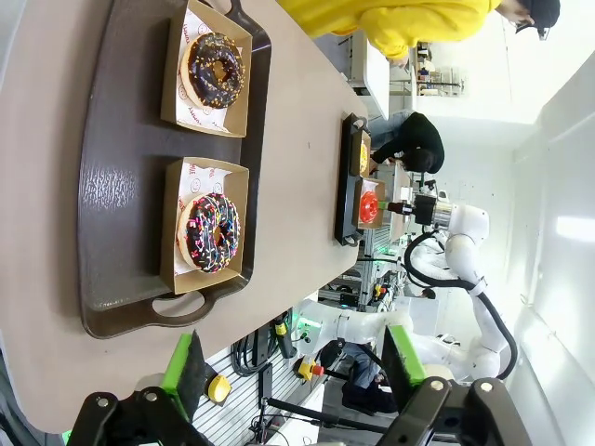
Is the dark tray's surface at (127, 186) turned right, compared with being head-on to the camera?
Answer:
Yep.
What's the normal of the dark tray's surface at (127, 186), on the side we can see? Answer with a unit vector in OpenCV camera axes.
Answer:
x=0.91, y=0.10, z=-0.41
